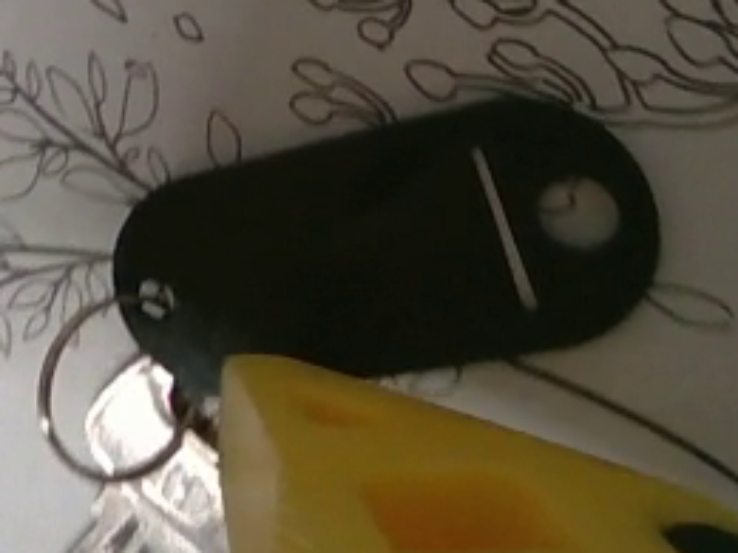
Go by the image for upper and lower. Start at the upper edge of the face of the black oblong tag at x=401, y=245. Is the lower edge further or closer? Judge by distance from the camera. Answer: further
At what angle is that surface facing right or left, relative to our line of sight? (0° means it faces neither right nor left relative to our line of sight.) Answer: 10° left
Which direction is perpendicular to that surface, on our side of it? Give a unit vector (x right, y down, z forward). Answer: x=-0.19, y=0.35, z=-0.92
